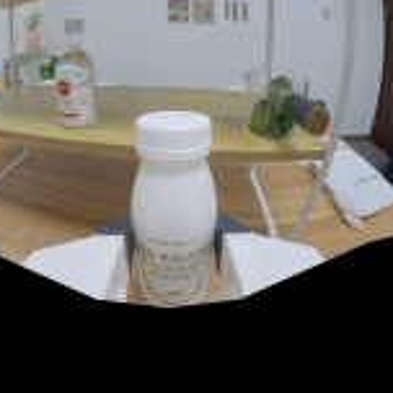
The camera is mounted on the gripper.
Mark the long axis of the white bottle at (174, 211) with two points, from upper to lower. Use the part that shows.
(169, 111) and (178, 306)
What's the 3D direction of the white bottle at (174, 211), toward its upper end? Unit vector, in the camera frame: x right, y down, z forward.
(-0.01, -0.87, -0.49)
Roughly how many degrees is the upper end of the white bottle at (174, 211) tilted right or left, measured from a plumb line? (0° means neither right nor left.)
Left by 5°
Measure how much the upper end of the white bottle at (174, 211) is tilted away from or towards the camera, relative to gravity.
Away by 12°
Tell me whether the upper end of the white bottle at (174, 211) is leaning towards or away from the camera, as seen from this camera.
Towards
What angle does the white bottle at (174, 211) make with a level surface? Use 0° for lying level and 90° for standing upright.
77°
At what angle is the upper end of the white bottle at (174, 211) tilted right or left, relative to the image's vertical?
Left by 3°
